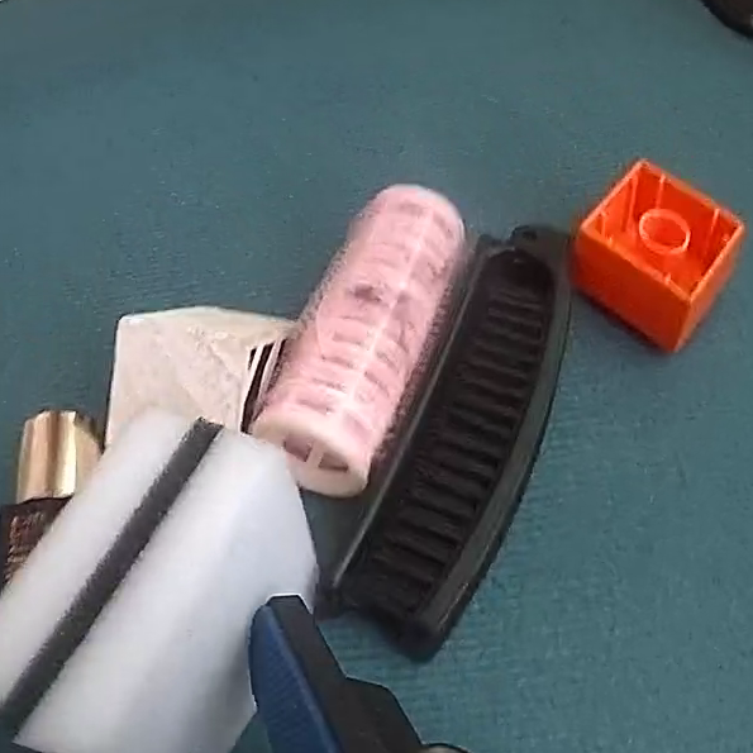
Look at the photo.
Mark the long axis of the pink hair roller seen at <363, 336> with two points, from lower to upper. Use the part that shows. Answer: <290, 481> and <430, 190>
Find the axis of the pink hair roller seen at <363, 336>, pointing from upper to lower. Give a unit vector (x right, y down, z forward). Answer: x=-0.37, y=0.76, z=-0.53
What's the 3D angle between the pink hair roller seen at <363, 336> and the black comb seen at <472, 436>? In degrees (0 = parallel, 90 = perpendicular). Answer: 2 deg.
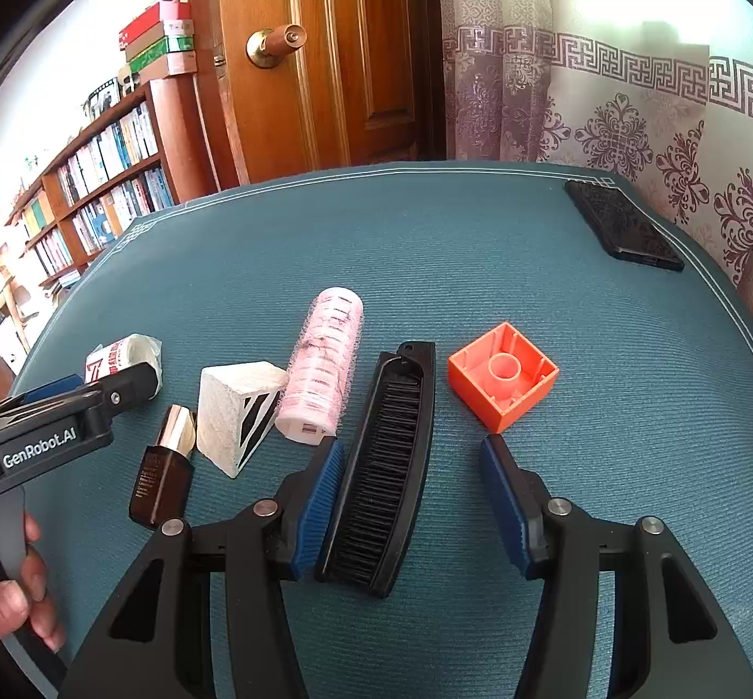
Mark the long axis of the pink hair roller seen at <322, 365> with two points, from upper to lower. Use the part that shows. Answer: <342, 287> and <305, 445>
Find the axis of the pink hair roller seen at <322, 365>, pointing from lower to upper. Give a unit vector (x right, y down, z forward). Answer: x=0.11, y=-0.80, z=0.59
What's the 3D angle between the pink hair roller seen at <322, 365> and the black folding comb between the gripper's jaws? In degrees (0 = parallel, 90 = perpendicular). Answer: 7 deg.
